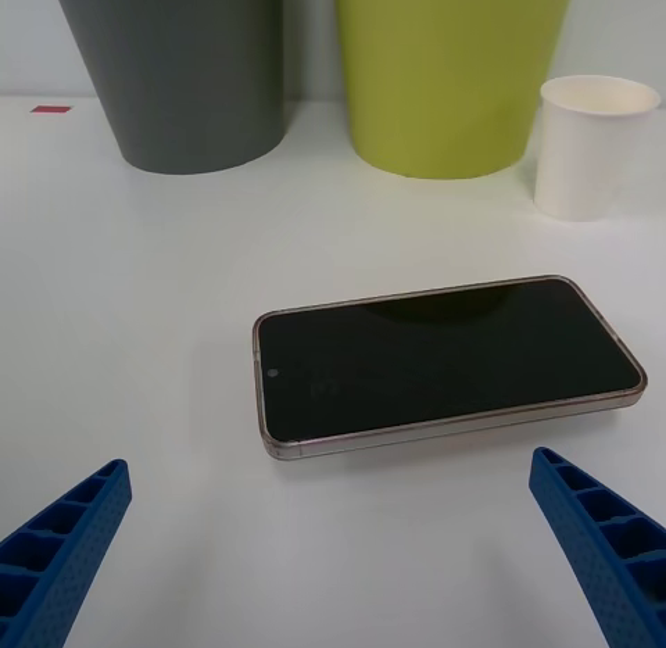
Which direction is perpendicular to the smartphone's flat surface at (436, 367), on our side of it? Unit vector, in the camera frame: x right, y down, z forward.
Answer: (-0.03, -0.73, -0.68)
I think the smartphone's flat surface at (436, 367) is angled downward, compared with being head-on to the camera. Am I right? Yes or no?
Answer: no
